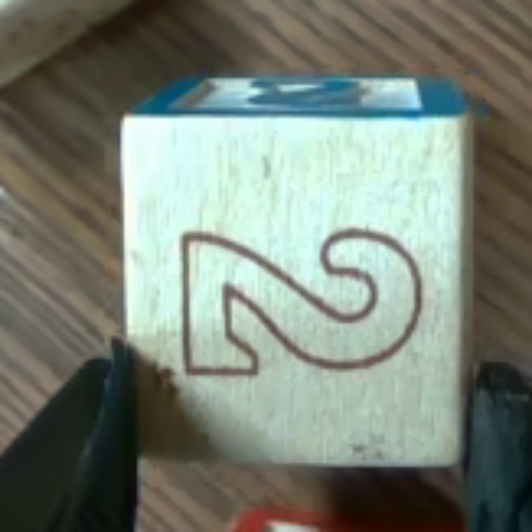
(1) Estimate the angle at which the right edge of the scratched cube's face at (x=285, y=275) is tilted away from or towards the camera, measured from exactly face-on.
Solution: 5° towards
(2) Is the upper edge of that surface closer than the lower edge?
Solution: yes
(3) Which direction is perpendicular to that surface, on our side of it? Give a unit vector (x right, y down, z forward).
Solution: [-0.11, 0.29, -0.95]
